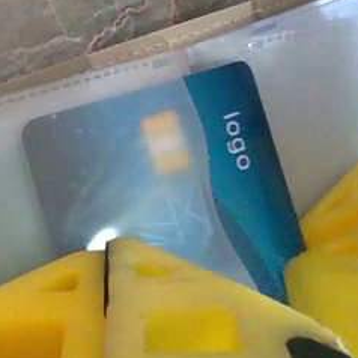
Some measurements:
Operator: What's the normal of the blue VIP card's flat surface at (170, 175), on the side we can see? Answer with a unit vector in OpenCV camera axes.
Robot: x=0.48, y=-0.01, z=-0.88
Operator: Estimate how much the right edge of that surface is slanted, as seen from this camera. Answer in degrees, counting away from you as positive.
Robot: 28
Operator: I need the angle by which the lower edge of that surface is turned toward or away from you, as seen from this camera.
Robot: 1 degree toward.
